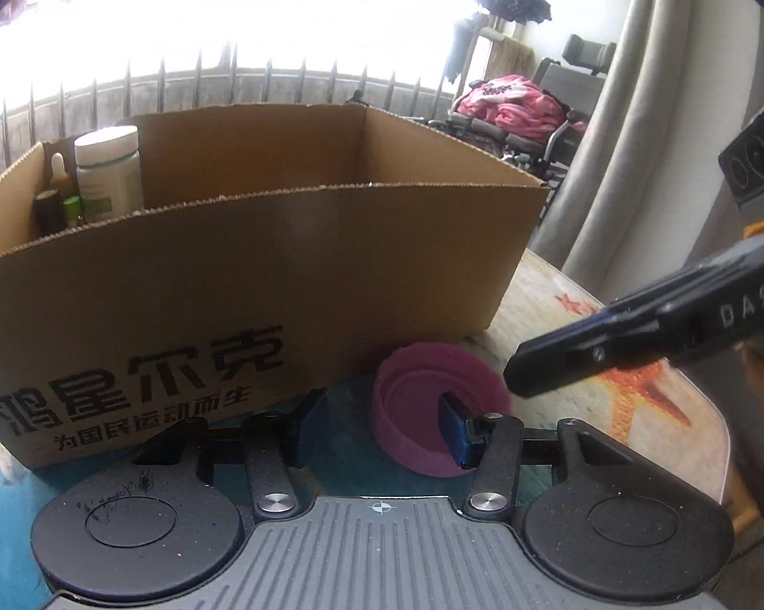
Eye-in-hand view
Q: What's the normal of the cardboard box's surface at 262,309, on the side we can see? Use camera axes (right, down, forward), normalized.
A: x=0.51, y=0.63, z=-0.58
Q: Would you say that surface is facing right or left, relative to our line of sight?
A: Right
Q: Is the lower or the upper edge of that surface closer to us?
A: The upper edge
